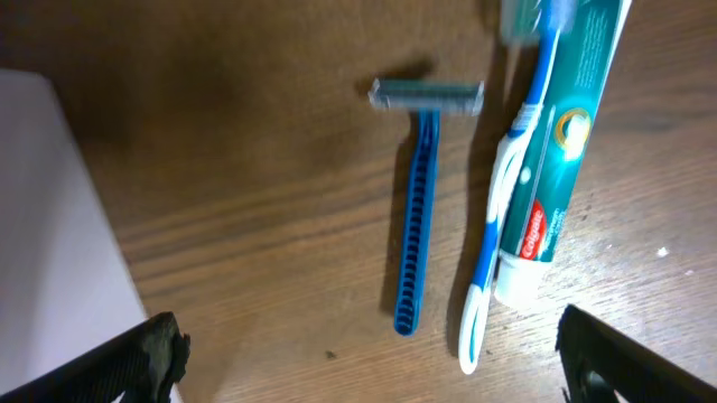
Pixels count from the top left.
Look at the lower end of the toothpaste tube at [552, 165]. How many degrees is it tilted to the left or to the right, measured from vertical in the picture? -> Left by 17 deg
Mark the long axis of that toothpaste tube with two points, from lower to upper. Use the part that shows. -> [509, 305] and [602, 0]
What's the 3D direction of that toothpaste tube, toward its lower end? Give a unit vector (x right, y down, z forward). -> [-0.21, 0.96, 0.17]
